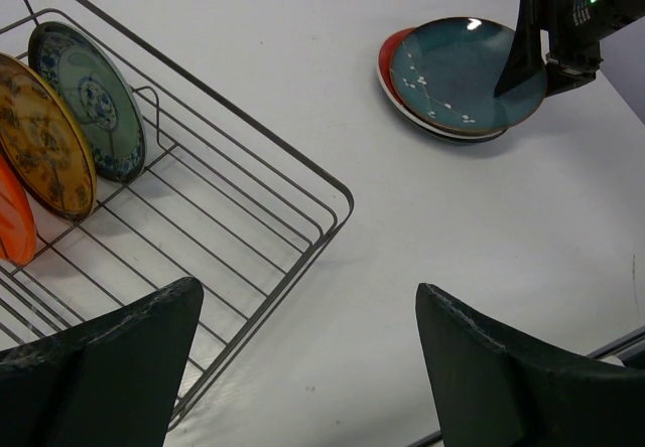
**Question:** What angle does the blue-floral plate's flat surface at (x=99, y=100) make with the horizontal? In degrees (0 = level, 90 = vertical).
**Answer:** 63 degrees

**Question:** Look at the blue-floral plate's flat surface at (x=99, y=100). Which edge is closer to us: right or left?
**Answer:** right

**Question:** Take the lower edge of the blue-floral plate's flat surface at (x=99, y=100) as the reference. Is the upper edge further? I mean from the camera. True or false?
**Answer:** false

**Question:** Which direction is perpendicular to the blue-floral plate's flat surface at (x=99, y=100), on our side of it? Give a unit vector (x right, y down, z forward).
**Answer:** (-0.18, 0.51, -0.84)

